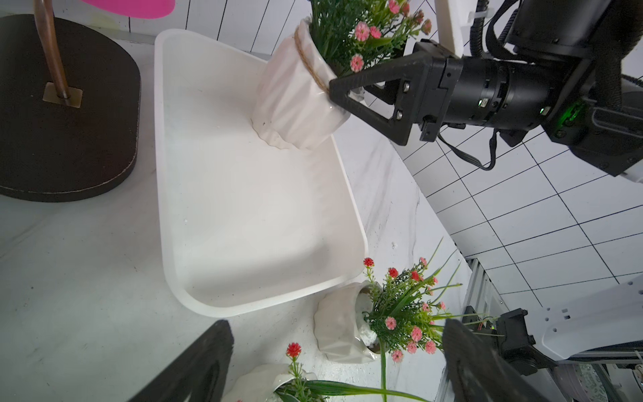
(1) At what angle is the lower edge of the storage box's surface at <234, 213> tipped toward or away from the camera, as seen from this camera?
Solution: 23° toward
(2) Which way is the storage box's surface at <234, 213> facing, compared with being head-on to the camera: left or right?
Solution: right
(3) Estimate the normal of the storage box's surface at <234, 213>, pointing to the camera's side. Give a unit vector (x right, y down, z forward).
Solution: [0.57, -0.42, -0.71]
